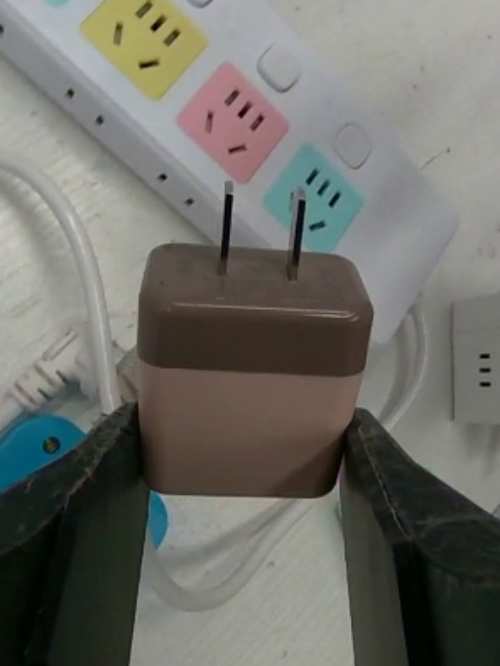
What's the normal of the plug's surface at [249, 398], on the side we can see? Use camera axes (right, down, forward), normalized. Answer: x=0.02, y=0.49, z=-0.87
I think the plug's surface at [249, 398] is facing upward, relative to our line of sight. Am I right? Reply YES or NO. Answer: NO
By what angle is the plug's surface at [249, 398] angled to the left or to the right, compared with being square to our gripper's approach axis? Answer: right by 4°
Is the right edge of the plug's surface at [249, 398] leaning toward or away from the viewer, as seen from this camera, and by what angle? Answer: away by 1°
